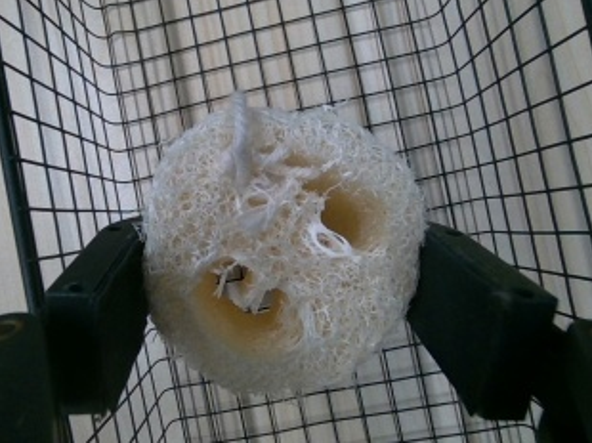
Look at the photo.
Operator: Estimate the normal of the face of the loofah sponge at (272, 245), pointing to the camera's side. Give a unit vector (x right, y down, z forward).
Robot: x=0.19, y=0.17, z=-0.97
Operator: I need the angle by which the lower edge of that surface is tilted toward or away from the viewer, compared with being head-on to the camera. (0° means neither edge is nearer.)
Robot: 13 degrees away from the viewer
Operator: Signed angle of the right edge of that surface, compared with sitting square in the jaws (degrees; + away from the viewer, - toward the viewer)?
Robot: 2
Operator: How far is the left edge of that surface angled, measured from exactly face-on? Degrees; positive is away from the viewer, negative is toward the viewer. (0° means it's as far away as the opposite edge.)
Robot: -8
